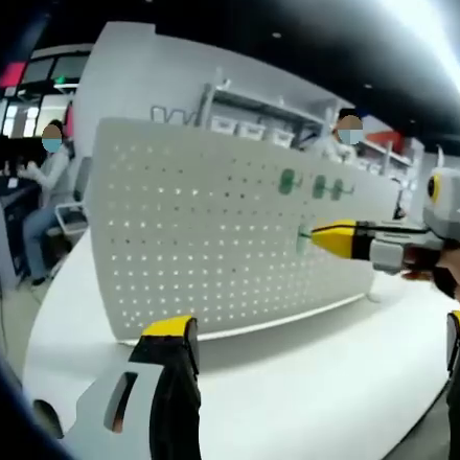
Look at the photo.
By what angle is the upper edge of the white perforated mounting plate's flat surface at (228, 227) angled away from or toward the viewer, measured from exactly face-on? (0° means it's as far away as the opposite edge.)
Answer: 19° toward the viewer.
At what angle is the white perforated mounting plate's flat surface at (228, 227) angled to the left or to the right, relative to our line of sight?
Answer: 19° to the right.
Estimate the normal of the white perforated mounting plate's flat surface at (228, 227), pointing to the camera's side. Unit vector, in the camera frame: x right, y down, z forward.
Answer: (0.32, 0.32, -0.89)
